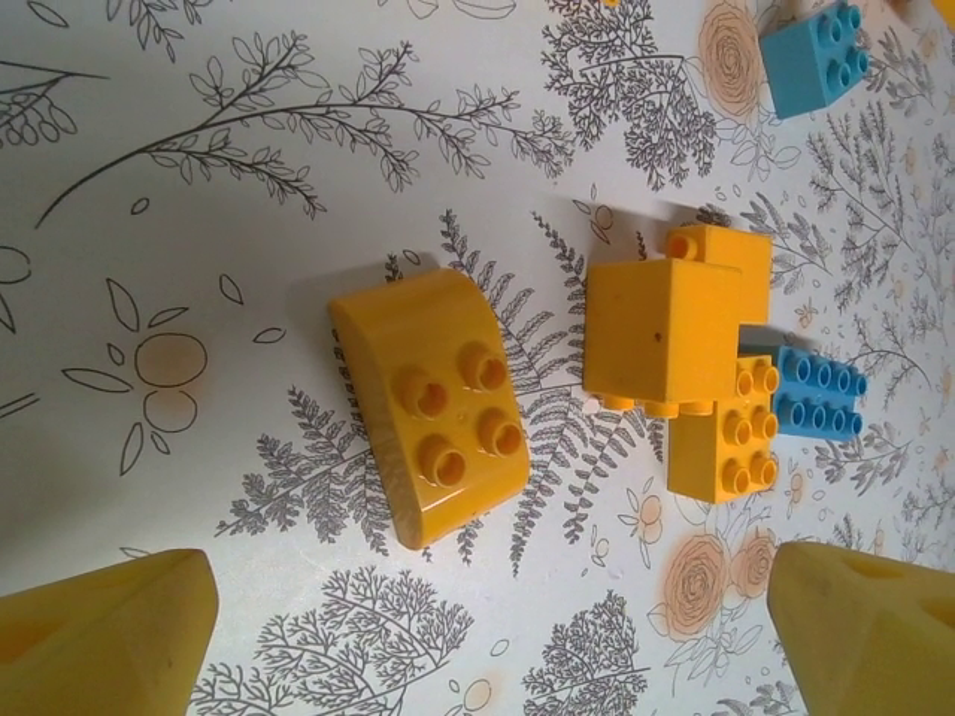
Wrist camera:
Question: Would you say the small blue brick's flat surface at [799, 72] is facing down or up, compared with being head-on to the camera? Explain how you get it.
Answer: Normal (right, down, forward): [-0.74, 0.54, -0.41]
Result: down

